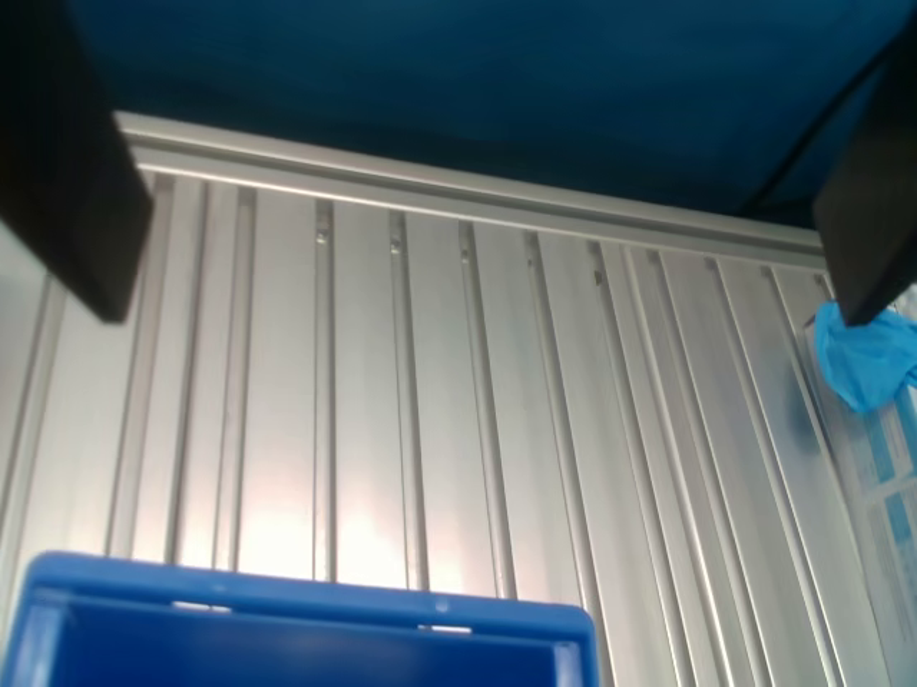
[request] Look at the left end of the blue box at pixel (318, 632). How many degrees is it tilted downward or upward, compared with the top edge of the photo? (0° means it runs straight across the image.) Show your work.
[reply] Ends: left (12, 619); right (598, 645)
Result: Upward by 3 degrees.
